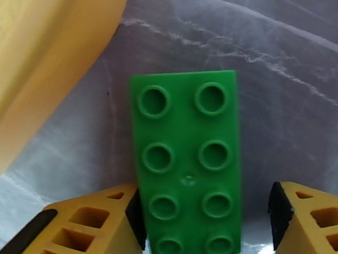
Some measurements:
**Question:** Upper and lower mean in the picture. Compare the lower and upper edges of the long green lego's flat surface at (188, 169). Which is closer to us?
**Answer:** The upper edge

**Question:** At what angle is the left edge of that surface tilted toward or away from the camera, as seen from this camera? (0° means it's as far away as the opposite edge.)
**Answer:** Away from the camera by 2 deg

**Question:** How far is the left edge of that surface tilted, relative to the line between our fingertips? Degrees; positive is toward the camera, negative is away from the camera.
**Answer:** 2

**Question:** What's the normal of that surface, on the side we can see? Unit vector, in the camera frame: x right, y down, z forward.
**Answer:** (-0.10, 0.14, -0.98)

